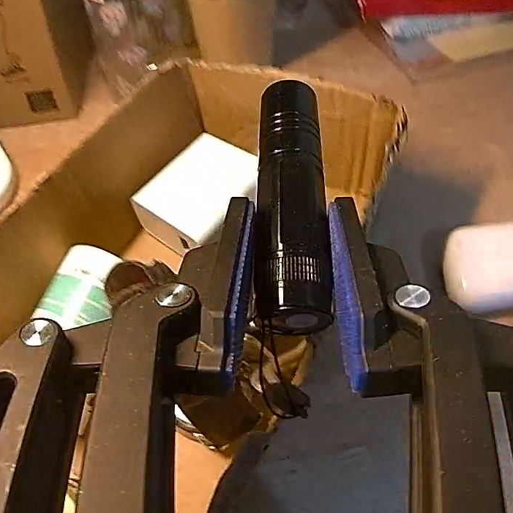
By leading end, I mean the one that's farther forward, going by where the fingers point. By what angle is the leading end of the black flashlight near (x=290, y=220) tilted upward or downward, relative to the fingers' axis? Up by 26°.
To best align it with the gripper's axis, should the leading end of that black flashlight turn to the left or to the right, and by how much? Turn it right by 1°.
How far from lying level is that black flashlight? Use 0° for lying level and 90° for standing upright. 3°.
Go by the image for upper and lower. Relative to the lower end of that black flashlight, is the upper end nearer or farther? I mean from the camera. Farther.
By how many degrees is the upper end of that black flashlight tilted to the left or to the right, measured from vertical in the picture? Left by 1°.
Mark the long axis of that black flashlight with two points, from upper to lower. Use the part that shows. (x=288, y=80) and (x=292, y=359)
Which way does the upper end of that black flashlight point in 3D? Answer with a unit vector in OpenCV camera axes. [0.03, -0.88, 0.46]
